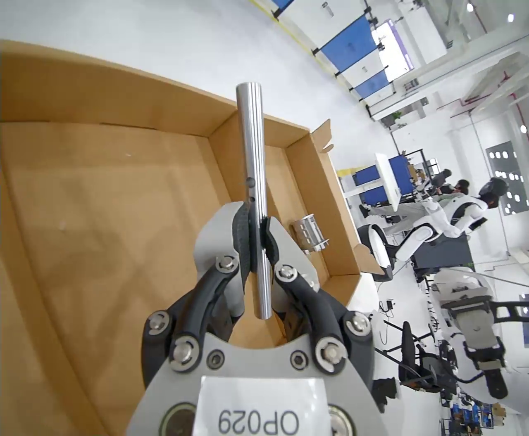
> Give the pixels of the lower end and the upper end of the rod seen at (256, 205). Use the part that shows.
(263, 319) and (250, 82)
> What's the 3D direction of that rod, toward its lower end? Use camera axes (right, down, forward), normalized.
x=0.05, y=0.99, z=0.13
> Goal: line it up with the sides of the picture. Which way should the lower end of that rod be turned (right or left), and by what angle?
Turn it left by 3°.
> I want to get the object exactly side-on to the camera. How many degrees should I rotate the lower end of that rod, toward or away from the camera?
Turn it toward the camera by 6°.
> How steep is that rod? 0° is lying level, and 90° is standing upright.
18°.
